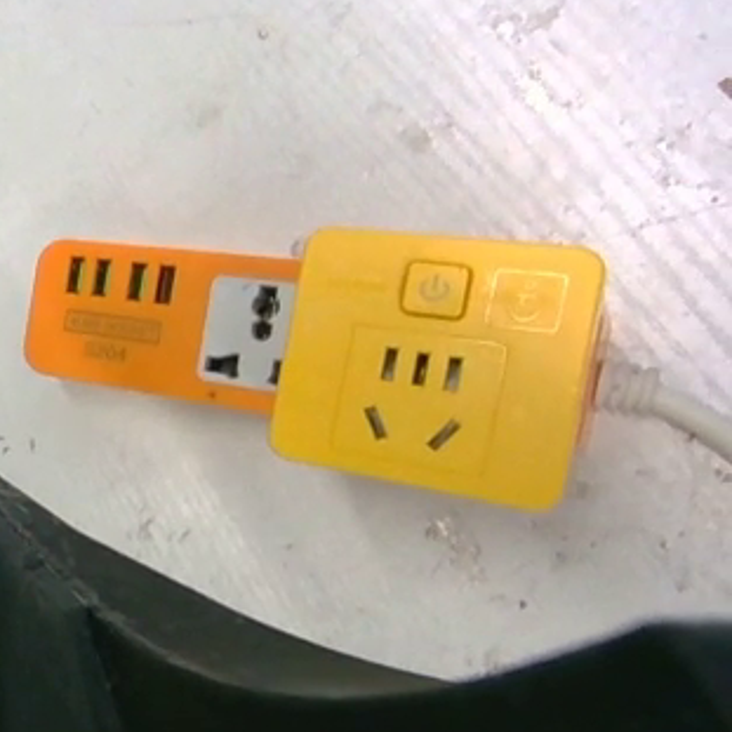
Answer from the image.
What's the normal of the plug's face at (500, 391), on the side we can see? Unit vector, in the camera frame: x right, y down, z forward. (-0.15, -0.05, -0.99)
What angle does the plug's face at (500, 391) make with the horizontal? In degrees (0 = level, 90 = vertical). 2 degrees
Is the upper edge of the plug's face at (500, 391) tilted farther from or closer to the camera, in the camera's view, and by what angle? 2 degrees farther from the camera
